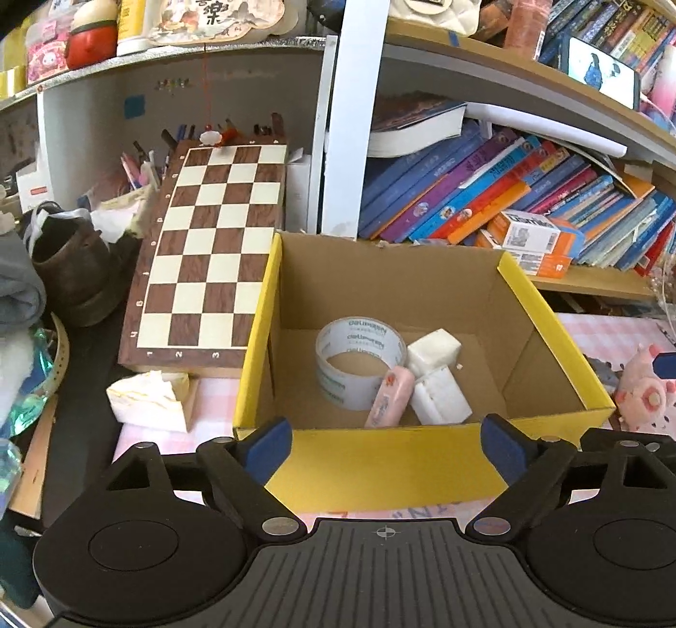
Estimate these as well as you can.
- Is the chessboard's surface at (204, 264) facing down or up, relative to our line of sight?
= up
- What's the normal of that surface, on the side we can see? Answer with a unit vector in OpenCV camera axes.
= x=0.08, y=-0.37, z=-0.92
